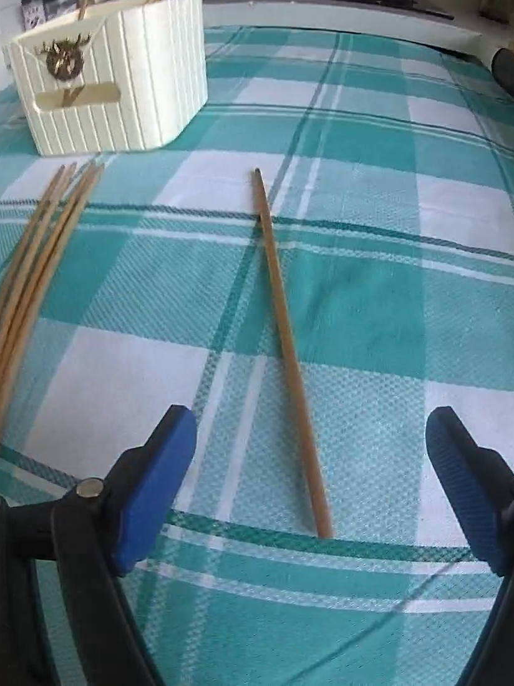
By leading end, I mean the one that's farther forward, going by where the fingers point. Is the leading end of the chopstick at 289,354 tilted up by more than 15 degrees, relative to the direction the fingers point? yes
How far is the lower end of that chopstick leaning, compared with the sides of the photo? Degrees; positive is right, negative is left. 11
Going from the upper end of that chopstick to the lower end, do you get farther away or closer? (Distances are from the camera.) closer
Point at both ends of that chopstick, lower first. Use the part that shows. 326,539 and 257,168
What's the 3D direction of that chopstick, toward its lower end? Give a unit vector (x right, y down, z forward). [0.11, 0.84, -0.54]
